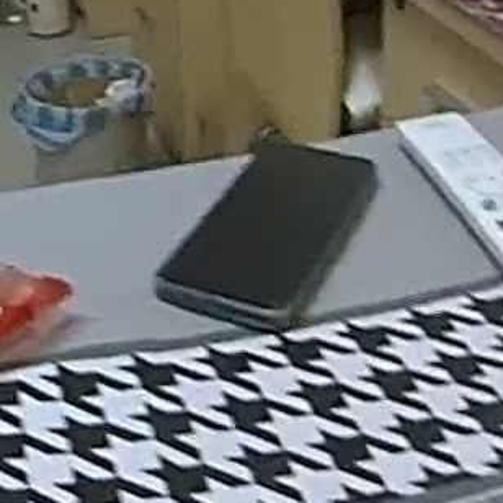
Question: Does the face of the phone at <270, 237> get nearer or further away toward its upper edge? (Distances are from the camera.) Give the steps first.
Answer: Normal (right, down, forward): (0.04, -0.83, -0.55)
Result: Further away

